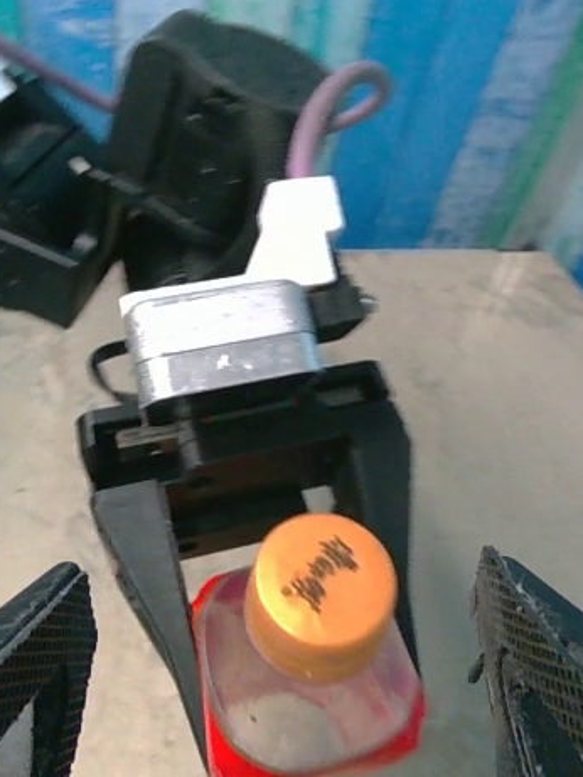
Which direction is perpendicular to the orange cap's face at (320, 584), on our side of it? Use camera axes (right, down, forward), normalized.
x=0.04, y=-0.50, z=-0.87
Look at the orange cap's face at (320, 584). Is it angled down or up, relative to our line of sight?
up
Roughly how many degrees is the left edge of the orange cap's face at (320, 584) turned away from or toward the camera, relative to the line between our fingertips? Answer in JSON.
{"direction": "toward", "degrees": 2}
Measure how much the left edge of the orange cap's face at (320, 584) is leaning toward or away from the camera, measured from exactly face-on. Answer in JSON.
{"direction": "toward", "degrees": 5}
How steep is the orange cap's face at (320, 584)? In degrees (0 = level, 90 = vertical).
17°
